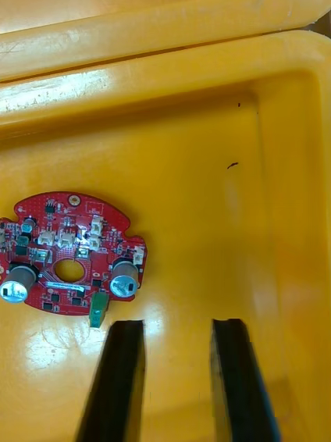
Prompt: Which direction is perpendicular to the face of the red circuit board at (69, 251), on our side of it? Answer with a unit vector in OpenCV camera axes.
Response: x=0.04, y=0.40, z=-0.92

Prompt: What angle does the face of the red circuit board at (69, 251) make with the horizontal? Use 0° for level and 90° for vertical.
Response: 3°.

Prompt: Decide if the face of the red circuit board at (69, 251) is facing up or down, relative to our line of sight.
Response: Down.

